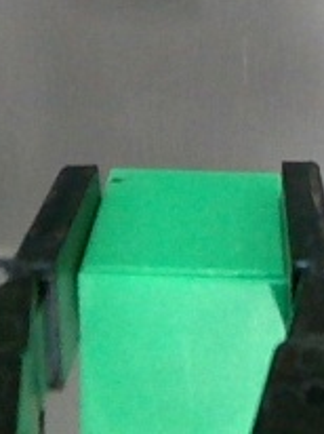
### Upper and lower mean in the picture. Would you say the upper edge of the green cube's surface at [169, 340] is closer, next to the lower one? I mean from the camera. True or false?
True

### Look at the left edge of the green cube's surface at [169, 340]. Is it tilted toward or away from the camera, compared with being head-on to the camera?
Away from the camera

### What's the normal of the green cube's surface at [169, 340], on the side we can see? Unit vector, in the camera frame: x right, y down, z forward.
(-0.18, 0.48, -0.86)

